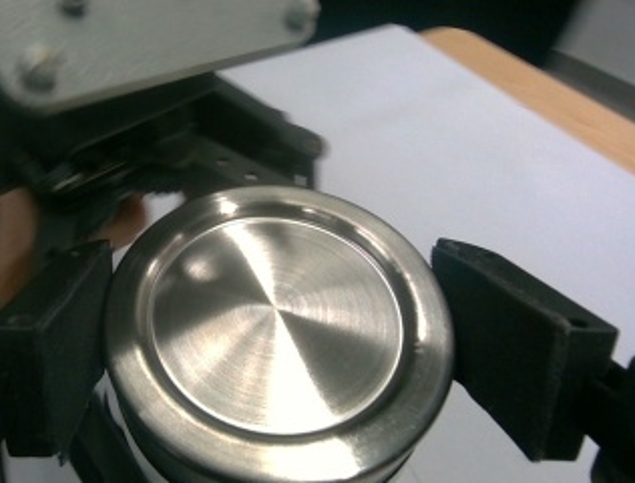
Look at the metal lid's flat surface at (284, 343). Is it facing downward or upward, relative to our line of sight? up
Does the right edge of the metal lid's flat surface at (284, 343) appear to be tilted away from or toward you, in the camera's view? away
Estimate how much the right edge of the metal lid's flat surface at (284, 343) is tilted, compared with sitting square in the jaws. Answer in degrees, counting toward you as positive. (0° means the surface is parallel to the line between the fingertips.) -2
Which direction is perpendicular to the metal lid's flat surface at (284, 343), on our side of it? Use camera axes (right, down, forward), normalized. [0.19, -0.57, -0.80]
